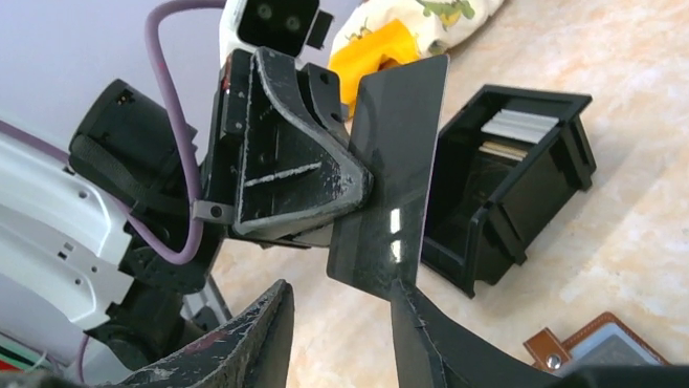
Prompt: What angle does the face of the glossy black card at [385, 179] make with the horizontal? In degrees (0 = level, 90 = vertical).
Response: 32 degrees.

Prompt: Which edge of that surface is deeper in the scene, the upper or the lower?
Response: Upper.

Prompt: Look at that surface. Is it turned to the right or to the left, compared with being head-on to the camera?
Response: Left.

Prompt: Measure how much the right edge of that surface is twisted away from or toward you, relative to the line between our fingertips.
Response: Toward by 55 degrees.

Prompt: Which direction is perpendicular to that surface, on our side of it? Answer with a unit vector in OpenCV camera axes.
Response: x=-0.83, y=-0.17, z=-0.53

